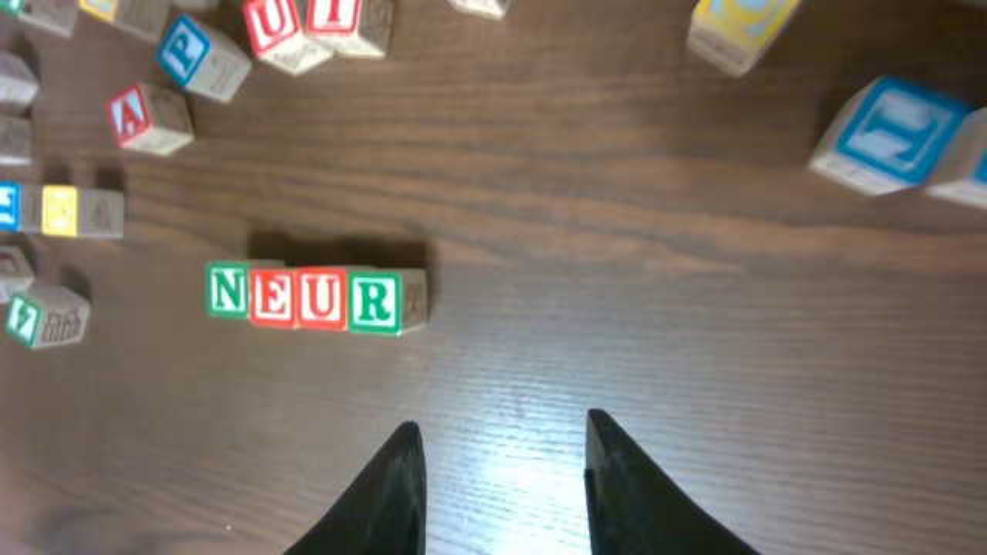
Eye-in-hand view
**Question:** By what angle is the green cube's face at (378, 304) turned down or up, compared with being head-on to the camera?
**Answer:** 6 degrees down

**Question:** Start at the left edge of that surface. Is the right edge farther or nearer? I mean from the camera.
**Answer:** nearer

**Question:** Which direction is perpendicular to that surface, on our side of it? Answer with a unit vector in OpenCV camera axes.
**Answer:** [-0.28, 0.05, -0.96]

